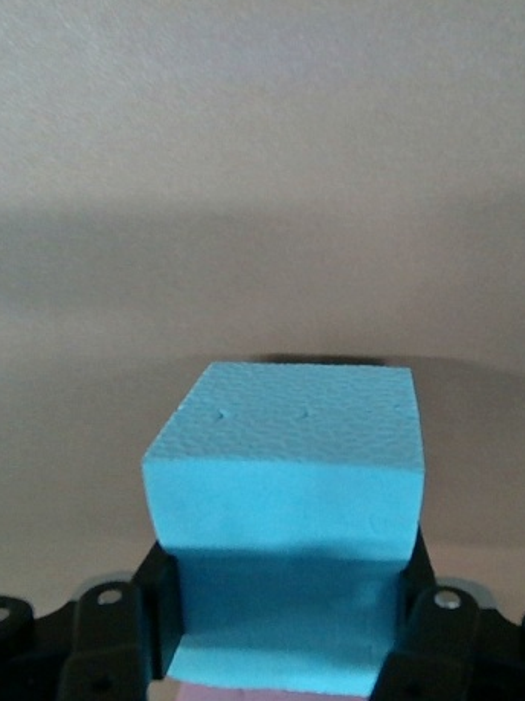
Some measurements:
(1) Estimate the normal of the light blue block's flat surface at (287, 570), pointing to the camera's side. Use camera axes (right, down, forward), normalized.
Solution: x=-0.16, y=0.31, z=-0.94
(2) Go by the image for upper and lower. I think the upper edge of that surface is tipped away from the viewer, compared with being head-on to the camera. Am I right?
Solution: no
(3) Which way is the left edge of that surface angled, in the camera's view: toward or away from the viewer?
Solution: away
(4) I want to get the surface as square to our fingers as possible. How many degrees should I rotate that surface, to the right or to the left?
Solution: turn it right by 3°
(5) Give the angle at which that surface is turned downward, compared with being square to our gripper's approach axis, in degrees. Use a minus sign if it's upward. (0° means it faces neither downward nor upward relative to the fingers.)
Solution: 12
